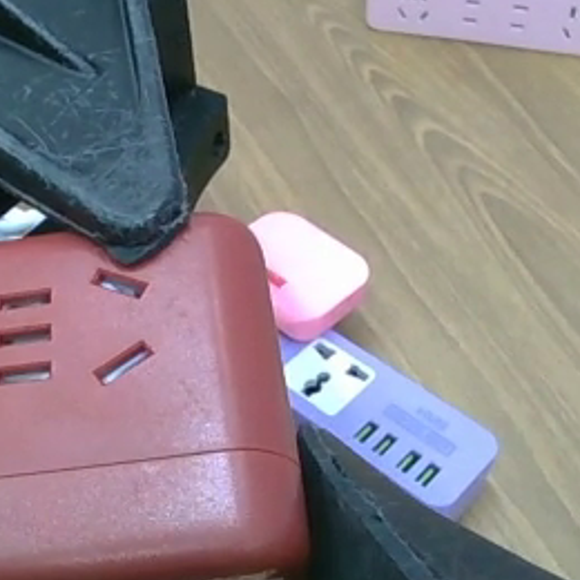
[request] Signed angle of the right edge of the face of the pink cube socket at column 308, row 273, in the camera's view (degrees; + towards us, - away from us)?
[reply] -7
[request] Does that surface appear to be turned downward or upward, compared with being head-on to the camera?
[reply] Upward
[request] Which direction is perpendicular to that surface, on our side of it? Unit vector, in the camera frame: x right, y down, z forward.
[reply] x=0.07, y=-0.67, z=-0.74
